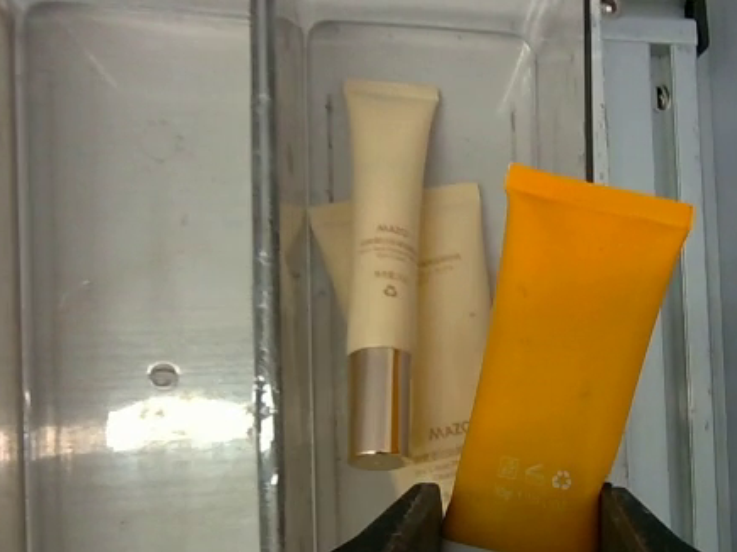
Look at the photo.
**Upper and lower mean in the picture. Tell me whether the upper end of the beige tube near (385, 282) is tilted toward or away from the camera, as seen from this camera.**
away

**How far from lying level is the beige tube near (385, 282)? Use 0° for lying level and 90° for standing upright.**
20°

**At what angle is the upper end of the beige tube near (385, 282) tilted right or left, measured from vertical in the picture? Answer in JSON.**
{"direction": "right", "degrees": 2}

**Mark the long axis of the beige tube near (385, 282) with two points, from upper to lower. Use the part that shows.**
(394, 81) and (377, 468)

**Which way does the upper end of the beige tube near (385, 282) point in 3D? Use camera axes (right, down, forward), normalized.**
[0.06, -0.86, 0.51]

